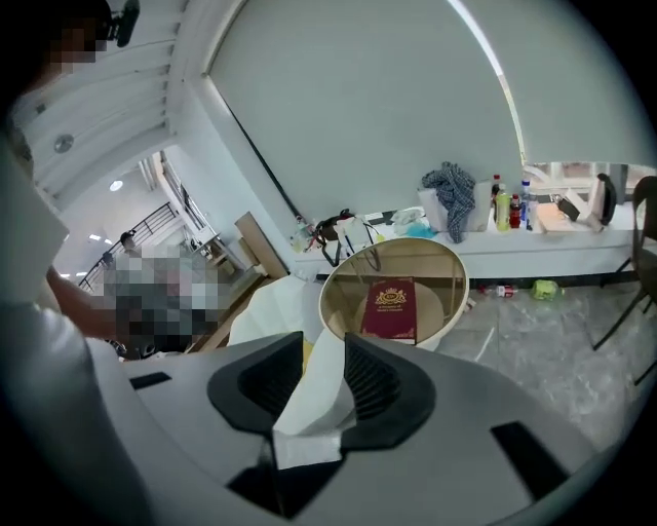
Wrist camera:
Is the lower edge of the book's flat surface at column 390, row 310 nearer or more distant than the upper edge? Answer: Nearer.
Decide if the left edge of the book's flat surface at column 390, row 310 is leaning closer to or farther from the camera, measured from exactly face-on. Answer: Farther.
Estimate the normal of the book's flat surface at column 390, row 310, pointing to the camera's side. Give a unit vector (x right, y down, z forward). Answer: [-0.49, -0.73, -0.48]
